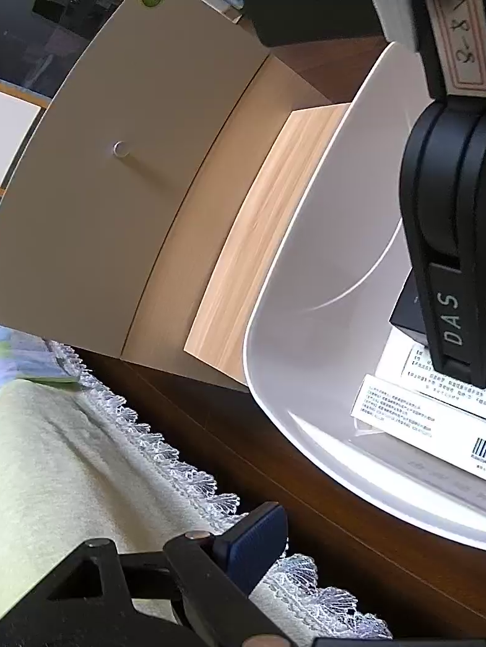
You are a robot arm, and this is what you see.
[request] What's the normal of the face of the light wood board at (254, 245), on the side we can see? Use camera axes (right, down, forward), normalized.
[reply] [-0.74, -0.28, -0.61]
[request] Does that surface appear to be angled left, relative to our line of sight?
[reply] yes
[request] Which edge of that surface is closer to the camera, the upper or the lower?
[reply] the lower edge
